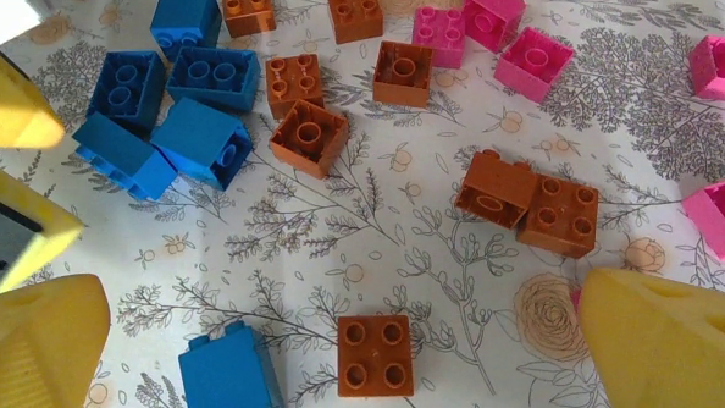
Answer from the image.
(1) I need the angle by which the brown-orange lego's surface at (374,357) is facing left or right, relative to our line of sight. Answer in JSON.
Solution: {"direction": "left", "degrees": 1}
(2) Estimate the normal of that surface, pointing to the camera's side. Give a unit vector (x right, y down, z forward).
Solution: [-0.03, -0.36, -0.93]
